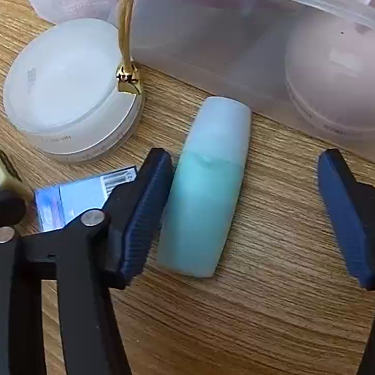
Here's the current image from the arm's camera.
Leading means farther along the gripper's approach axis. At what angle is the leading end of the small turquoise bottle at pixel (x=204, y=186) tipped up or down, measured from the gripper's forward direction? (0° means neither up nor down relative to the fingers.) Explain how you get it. Ends: upper (x=226, y=98); lower (x=183, y=274)
Axis, lower to upper (right, down, forward): [0.26, -0.95, 0.19]
Fingers: [0.15, -0.57, 0.81]
Result: Up by 42°.
